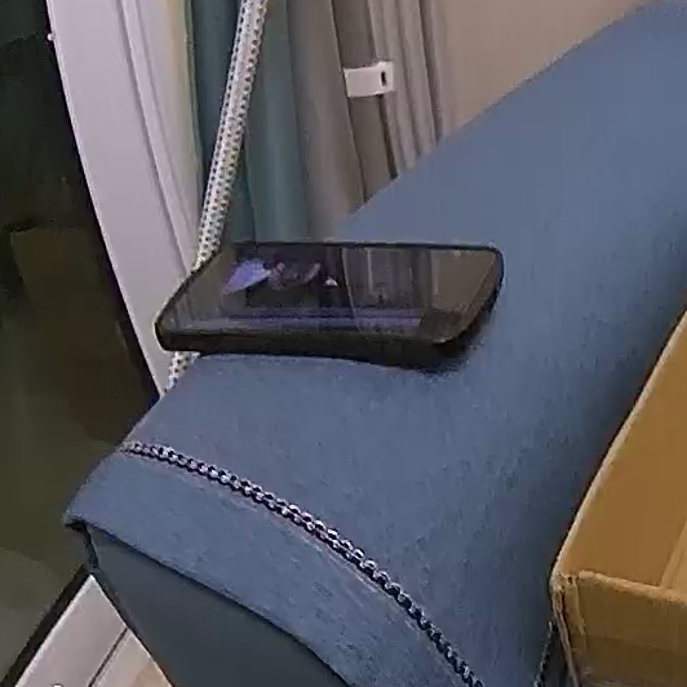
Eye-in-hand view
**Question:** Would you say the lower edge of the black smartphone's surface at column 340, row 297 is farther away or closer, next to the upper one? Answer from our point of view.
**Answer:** Closer.

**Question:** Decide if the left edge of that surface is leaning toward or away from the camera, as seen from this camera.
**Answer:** Away.

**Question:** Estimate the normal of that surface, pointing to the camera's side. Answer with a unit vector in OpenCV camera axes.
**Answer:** (-0.20, -0.80, -0.56)

